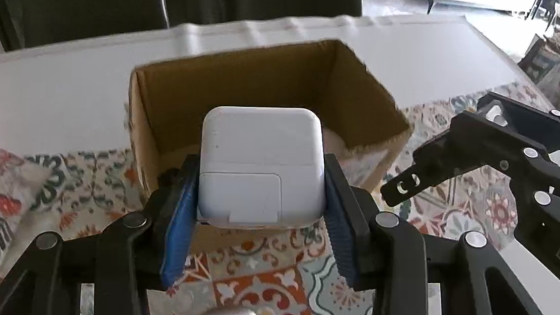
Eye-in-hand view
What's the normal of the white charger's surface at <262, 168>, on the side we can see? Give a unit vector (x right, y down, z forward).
x=0.17, y=-0.20, z=-0.96
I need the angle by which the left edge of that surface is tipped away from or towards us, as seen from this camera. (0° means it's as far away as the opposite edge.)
Towards by 7 deg.
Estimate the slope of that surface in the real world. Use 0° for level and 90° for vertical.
23 deg.
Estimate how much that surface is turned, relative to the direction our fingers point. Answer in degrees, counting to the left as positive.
-7
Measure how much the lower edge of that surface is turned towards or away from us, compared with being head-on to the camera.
Towards by 9 deg.
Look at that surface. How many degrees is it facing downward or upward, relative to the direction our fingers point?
Up by 40 deg.
